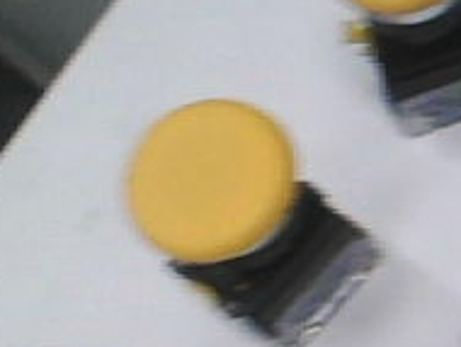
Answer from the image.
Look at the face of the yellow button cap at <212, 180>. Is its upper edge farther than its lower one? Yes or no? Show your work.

Normal (right, down, forward): [-0.35, -0.37, -0.86]
Result: yes

